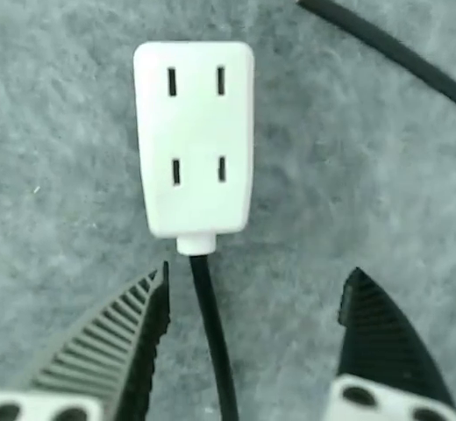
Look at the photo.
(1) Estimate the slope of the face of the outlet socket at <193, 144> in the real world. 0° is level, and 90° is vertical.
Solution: 1 deg
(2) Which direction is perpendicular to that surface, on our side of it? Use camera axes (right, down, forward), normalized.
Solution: [0.17, 0.20, -0.97]
